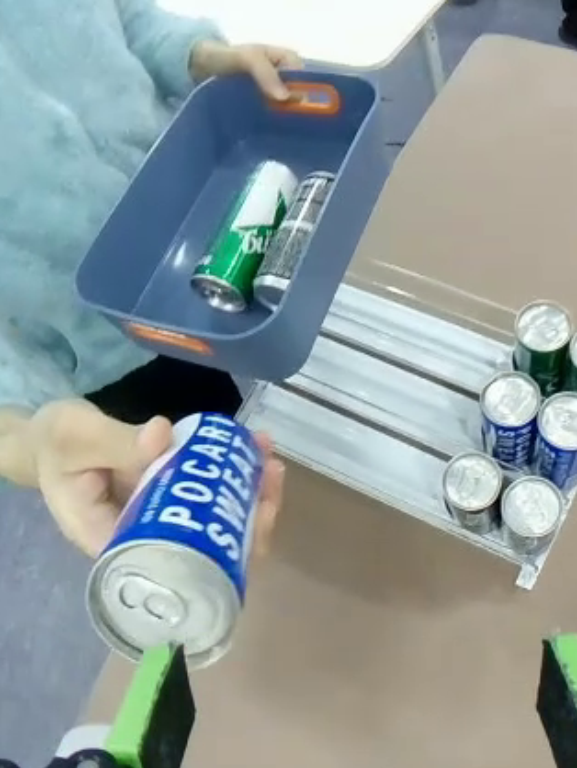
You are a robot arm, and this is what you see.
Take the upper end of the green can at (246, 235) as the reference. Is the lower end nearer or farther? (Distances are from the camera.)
nearer

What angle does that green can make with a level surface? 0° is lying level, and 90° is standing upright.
4 deg

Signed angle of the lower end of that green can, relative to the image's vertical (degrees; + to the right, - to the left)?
-27

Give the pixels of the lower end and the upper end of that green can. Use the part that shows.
(211, 306) and (282, 164)

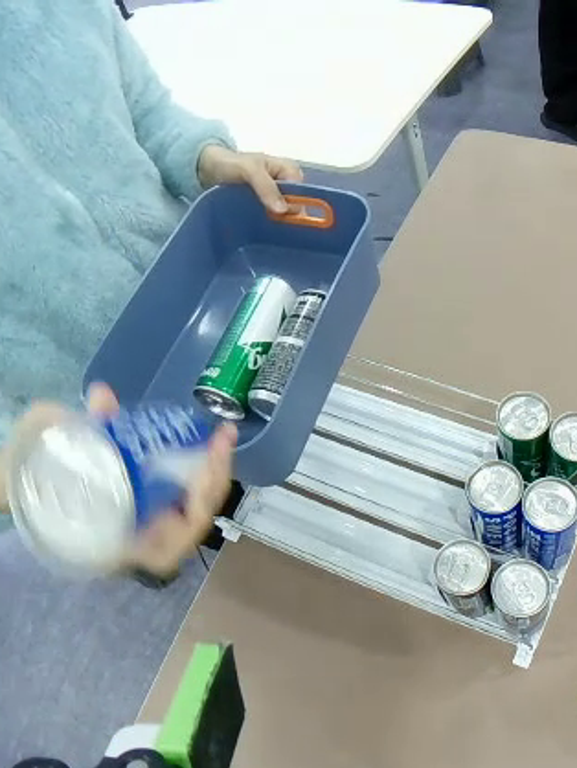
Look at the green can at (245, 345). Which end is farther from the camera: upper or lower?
the upper end

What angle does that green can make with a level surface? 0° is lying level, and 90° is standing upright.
2 deg

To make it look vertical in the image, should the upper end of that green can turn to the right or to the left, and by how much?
turn it 27 deg to the left

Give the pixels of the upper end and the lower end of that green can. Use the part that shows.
(280, 279) and (211, 411)

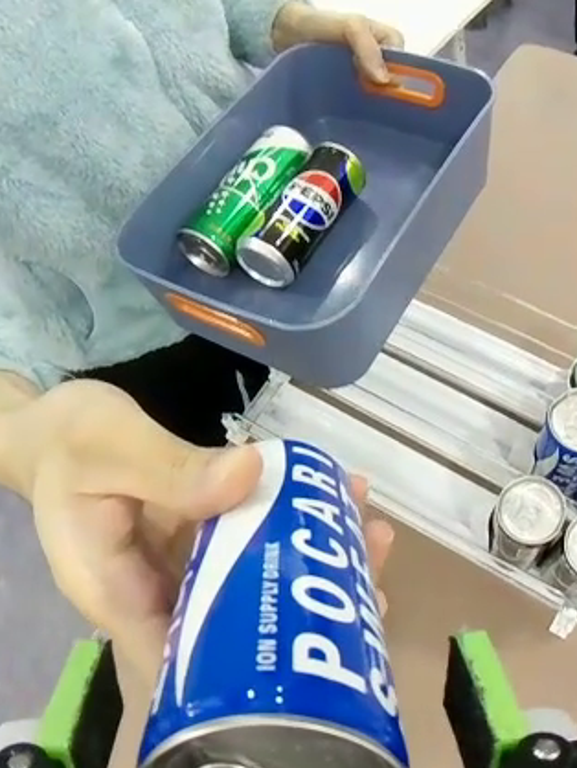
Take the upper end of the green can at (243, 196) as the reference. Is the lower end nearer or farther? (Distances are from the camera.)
nearer

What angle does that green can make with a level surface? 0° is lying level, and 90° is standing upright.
3 deg

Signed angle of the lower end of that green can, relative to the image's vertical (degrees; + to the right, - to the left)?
-38

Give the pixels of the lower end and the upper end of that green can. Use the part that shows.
(191, 263) and (297, 130)

